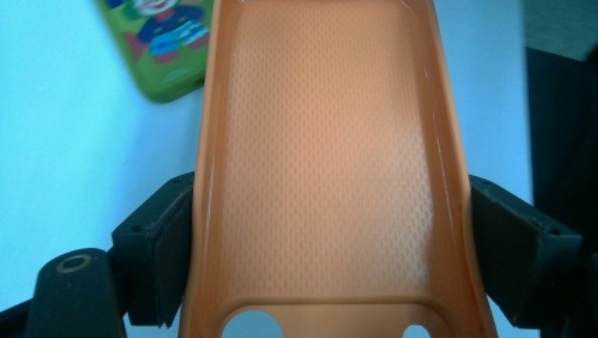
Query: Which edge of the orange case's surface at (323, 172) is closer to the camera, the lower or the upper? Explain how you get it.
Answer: Normal (right, down, forward): x=0.03, y=-0.33, z=-0.95
Result: lower
